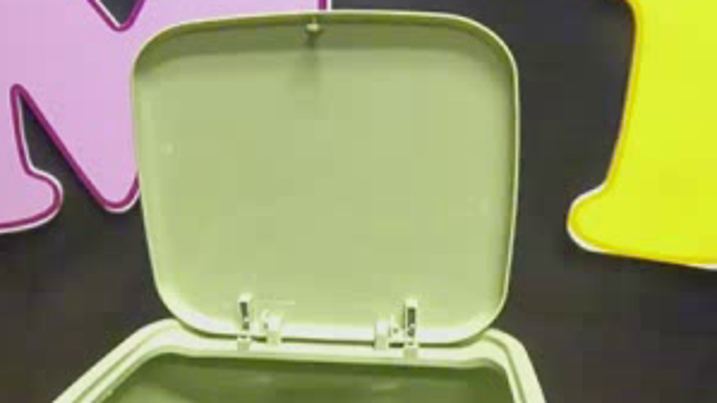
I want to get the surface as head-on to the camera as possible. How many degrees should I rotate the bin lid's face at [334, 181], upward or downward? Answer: turn it upward by 7 degrees
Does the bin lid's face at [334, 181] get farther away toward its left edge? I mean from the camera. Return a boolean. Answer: true
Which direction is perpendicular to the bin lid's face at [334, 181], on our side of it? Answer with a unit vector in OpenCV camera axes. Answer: (-0.12, 0.14, -0.98)
